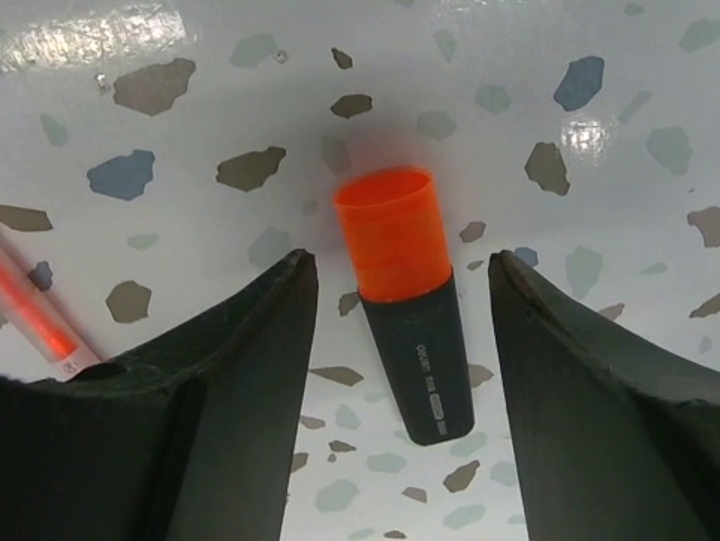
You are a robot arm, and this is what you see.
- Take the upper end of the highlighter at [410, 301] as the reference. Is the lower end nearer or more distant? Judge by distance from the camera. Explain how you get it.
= Ends: lower [441, 441]; upper [381, 170]
Axis, upper to lower (right, down, forward): [0.21, 0.74, 0.64]
Result: More distant.
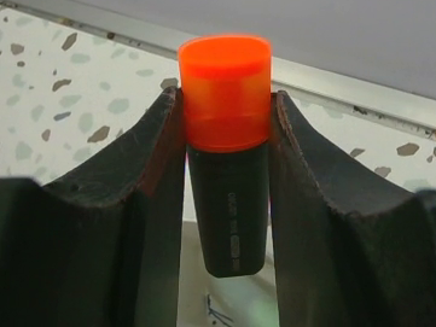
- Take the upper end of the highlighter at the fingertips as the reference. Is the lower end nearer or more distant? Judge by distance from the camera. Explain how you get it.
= Ends: lower [235, 275]; upper [222, 35]
Axis, upper to lower (right, down, forward): [0.05, 0.83, 0.55]
Result: More distant.
